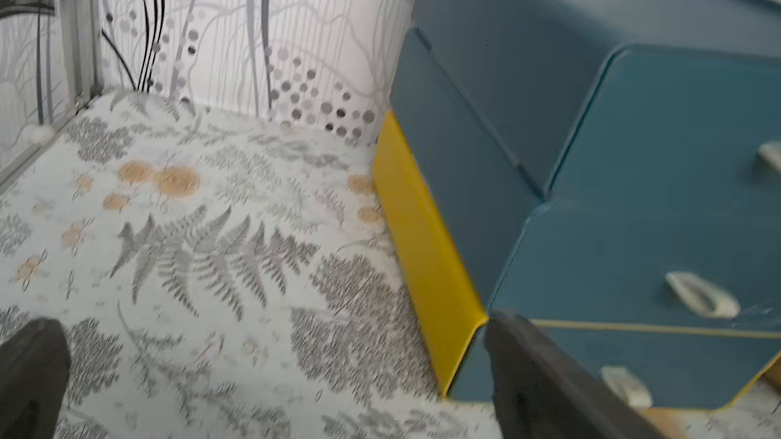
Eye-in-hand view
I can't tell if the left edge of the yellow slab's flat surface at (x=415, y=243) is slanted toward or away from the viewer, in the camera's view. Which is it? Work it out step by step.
Normal (right, down, forward): x=-0.94, y=-0.02, z=-0.34
Result: Away
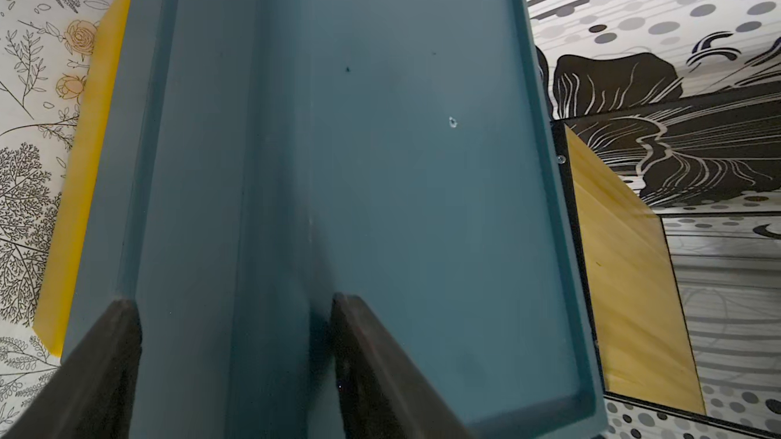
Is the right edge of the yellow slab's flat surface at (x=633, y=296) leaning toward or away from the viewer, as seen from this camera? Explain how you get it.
Normal (right, down, forward): x=0.83, y=-0.05, z=-0.55
Result: Away
